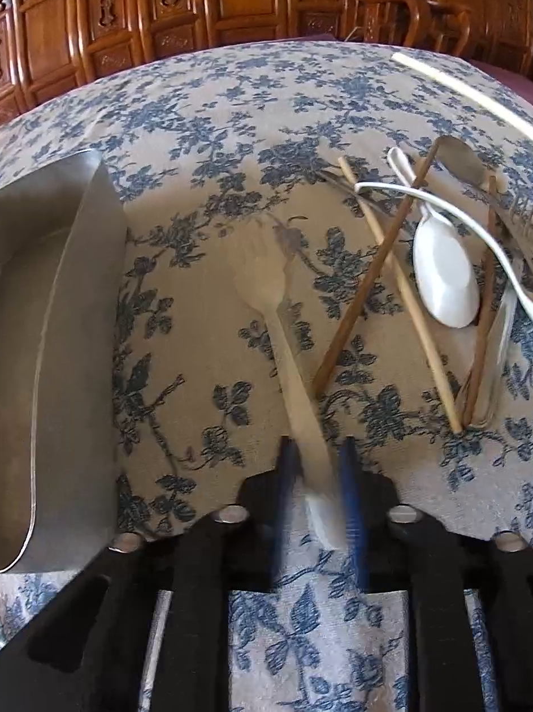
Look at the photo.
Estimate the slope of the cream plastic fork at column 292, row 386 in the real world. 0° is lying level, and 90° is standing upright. 4°
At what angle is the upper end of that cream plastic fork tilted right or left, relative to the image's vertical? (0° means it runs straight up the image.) 16° left
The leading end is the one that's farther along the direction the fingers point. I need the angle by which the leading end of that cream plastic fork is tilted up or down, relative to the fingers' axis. 45° up
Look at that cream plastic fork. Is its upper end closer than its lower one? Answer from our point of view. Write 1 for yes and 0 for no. 0
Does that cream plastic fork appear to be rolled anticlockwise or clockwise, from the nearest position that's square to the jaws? anticlockwise
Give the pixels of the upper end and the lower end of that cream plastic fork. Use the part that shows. column 247, row 220 and column 342, row 549
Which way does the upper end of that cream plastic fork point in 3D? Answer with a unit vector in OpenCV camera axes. [-0.21, -0.83, 0.52]
